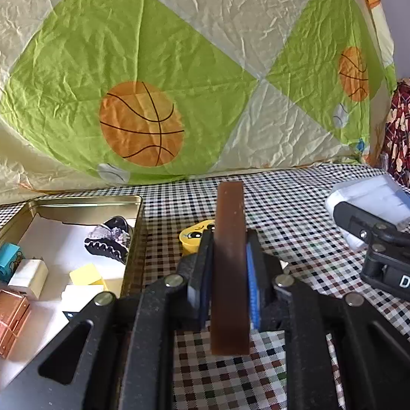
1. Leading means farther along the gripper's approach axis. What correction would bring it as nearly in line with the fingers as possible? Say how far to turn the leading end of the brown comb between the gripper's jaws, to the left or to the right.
0°
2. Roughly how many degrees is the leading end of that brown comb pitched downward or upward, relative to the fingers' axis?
28° upward
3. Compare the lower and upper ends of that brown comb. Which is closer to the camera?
The lower end
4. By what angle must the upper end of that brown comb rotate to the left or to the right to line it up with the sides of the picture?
0°
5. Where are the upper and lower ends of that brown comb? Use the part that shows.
column 230, row 181 and column 231, row 355
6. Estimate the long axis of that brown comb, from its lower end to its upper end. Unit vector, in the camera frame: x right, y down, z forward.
(0.07, -0.77, 0.64)
